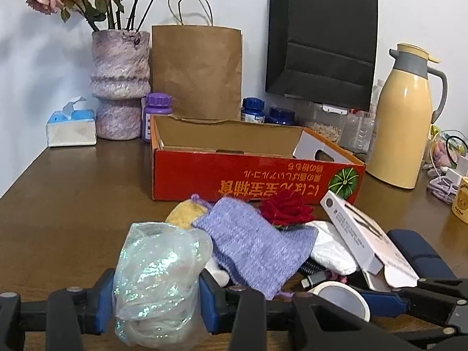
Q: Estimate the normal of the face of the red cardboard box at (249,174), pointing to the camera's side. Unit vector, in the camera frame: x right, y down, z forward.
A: (0.25, 0.43, -0.87)
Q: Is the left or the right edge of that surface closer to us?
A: left
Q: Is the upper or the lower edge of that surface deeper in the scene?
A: lower
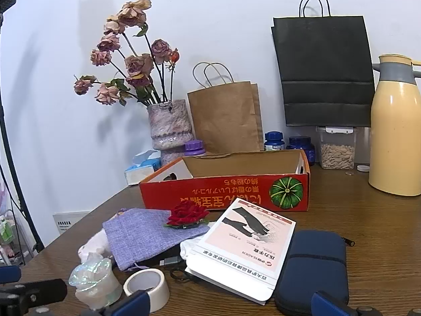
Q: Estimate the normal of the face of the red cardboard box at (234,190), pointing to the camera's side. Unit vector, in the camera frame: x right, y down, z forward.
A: (-0.28, 0.27, -0.92)
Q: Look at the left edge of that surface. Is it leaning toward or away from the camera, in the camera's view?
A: away
